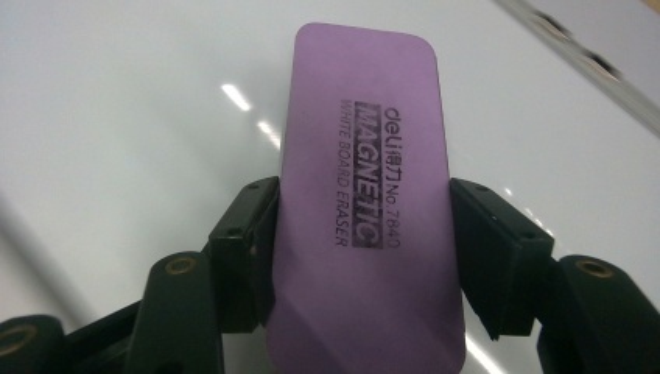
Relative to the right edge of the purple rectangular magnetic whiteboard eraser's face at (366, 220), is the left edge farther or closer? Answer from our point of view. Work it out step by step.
Normal (right, down, forward): x=0.08, y=-0.26, z=-0.96
Result: closer
